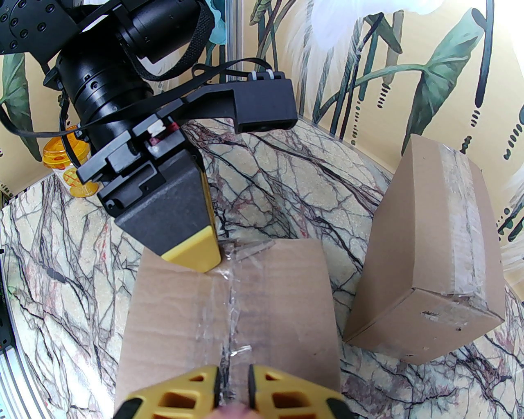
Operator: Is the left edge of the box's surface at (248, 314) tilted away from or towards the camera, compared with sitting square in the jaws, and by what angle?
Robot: 1 degree towards
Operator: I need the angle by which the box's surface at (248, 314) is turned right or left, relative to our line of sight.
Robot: 3 degrees right
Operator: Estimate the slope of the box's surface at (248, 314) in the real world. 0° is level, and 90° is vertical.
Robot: 1 degree
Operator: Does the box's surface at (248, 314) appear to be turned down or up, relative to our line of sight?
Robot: Up
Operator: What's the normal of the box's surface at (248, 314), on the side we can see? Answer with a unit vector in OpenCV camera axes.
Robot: (0.09, -0.64, -0.76)
